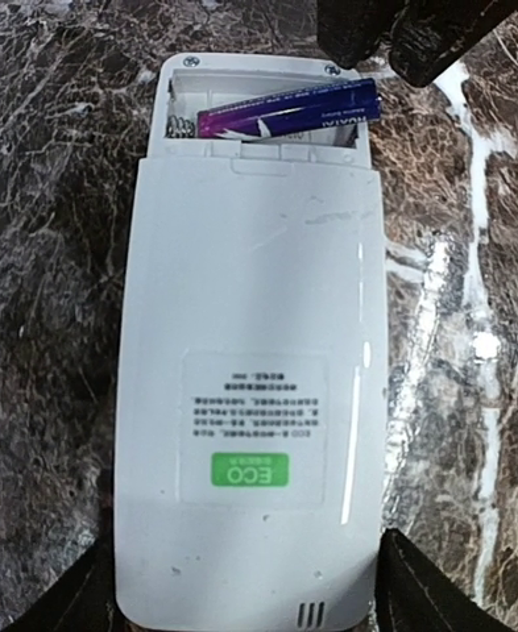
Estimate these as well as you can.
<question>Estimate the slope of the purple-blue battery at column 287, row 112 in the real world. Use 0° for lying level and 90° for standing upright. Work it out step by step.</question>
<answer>Ends: right column 379, row 99; left column 196, row 130
Axis, left to right (right, down, forward): x=0.98, y=-0.13, z=-0.16
Up: x=0.06, y=-0.16, z=-0.98
Result: 14°</answer>
